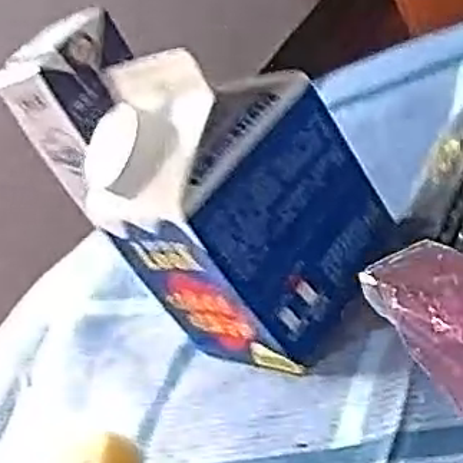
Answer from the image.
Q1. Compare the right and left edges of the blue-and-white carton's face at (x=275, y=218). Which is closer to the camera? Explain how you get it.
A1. Normal (right, down, forward): (0.55, 0.03, -0.84)
Result: the left edge

